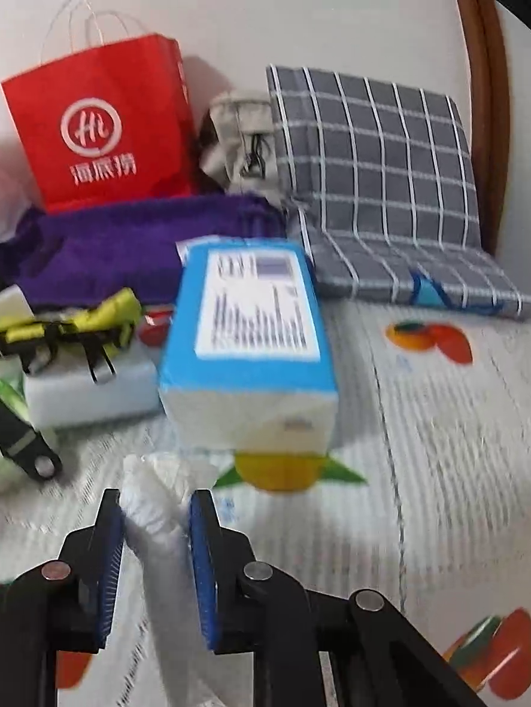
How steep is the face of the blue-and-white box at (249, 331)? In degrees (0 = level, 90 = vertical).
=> 1°
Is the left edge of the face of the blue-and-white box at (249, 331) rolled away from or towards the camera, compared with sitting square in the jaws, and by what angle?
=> away by 11°
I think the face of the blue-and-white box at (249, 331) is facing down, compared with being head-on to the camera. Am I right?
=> no
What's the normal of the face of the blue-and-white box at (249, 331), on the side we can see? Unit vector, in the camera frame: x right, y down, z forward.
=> x=0.03, y=-0.73, z=-0.68
